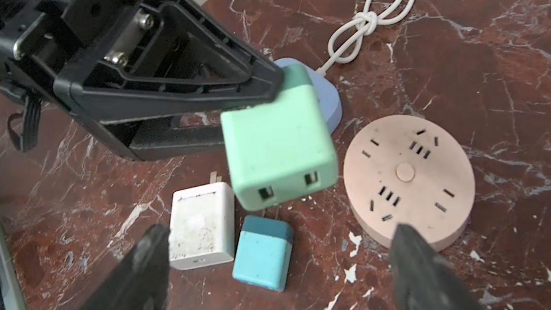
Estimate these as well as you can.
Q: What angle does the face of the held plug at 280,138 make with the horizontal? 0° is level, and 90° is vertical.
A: 8 degrees
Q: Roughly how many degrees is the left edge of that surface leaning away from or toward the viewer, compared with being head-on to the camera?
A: 12 degrees away from the viewer
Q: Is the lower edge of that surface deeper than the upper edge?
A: nope
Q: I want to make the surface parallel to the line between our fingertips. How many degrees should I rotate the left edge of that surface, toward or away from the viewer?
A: turn it 12 degrees toward the viewer
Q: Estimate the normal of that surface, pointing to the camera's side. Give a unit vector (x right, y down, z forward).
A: x=-0.21, y=-0.31, z=-0.93
